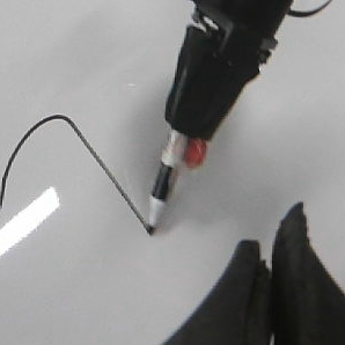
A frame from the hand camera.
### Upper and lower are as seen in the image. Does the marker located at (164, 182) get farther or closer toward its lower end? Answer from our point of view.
farther

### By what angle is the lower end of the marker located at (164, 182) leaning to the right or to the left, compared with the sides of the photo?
left by 17°

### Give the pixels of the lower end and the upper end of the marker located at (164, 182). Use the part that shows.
(148, 233) and (180, 132)

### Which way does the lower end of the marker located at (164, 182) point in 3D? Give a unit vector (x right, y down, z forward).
x=-0.26, y=0.86, z=0.43

